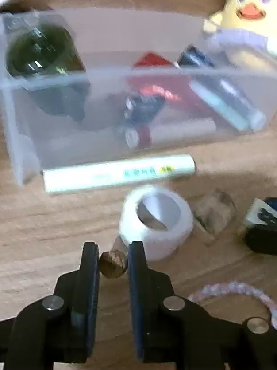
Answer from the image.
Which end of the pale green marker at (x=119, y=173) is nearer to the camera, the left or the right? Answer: the left end
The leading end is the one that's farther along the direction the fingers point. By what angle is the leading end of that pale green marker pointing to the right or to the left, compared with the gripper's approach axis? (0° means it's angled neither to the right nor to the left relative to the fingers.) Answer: to the right by 75 degrees
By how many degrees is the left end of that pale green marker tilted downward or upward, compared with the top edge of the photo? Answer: downward by 8 degrees
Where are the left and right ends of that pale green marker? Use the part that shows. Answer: (x=43, y=184) and (x=196, y=162)
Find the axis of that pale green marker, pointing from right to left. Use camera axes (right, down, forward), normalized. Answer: (-0.94, 0.15, -0.31)
